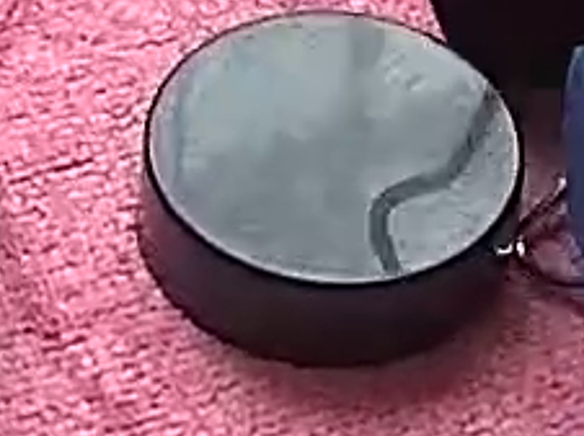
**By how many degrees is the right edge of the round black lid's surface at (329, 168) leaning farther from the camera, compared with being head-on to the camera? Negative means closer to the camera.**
3

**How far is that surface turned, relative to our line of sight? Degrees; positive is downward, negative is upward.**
-38

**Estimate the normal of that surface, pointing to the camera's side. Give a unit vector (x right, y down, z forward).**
x=0.03, y=-0.60, z=-0.80

